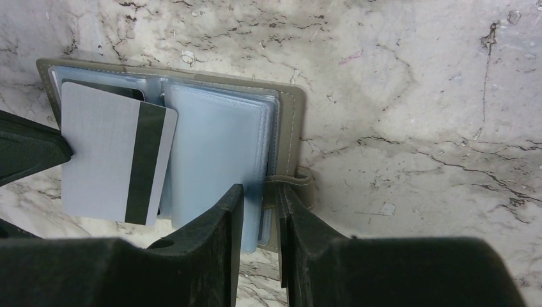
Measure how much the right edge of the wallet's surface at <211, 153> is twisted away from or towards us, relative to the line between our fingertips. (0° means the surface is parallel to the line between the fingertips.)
Towards us by 20°

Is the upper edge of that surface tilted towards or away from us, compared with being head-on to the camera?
Towards us

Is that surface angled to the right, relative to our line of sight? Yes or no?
No

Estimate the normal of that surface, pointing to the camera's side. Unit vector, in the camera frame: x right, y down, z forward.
(-0.33, 0.35, -0.88)

